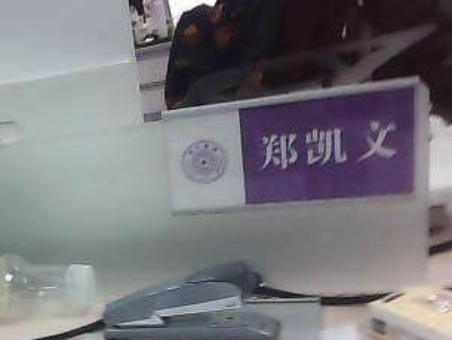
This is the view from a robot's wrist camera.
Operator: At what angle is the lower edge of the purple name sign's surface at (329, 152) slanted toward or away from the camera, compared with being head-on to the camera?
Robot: 15 degrees away from the camera
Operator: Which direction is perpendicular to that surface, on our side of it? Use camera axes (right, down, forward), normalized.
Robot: [-0.11, 0.28, -0.95]
